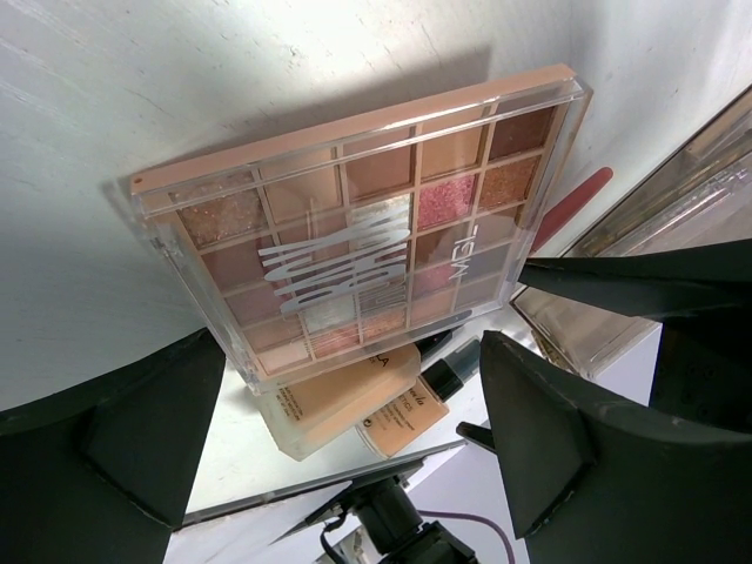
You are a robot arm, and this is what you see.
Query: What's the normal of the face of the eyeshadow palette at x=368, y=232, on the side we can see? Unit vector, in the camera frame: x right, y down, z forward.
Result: x=0.40, y=0.73, z=-0.56
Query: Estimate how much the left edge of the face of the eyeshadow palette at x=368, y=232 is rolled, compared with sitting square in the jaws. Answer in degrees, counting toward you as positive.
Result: 23
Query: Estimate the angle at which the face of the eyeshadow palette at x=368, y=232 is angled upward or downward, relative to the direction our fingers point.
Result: 2 degrees down
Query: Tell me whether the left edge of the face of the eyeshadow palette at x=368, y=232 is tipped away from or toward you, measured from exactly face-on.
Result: Toward
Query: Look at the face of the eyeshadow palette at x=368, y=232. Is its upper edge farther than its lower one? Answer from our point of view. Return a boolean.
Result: False
